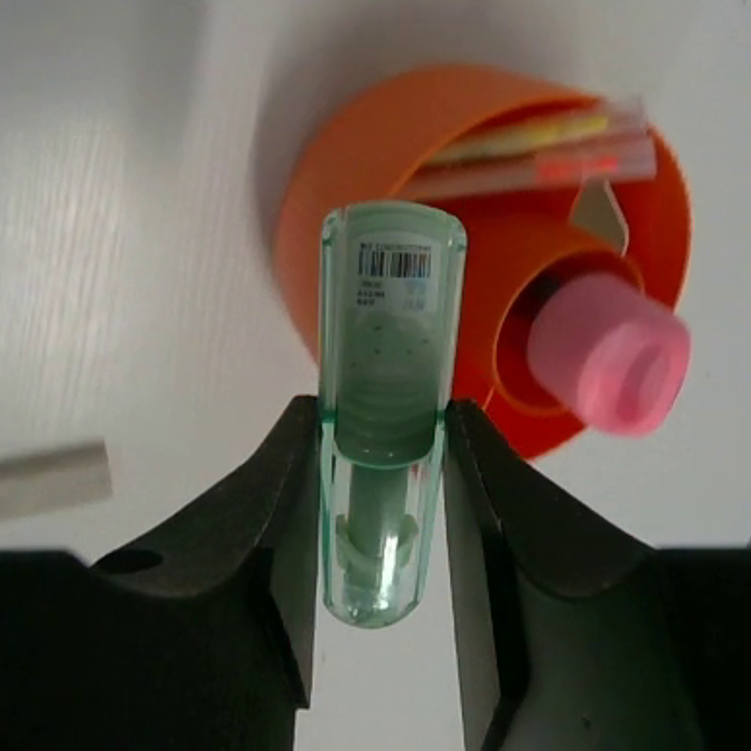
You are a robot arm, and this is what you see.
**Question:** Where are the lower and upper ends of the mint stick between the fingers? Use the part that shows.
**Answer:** (371, 628) and (394, 202)

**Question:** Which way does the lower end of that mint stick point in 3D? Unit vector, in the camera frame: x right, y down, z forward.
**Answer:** x=-0.04, y=0.93, z=0.38

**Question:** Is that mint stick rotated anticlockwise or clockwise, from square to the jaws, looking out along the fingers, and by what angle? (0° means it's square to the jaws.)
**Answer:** Clockwise by 4°.

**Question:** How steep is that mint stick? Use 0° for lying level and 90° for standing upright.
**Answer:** 8°.

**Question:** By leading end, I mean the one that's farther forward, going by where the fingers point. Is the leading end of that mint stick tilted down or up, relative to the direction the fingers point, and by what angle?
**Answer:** Up by 57°.

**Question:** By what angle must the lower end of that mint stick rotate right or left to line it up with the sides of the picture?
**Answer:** Turn it right by 3°.

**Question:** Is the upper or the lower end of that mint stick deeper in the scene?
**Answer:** Lower.

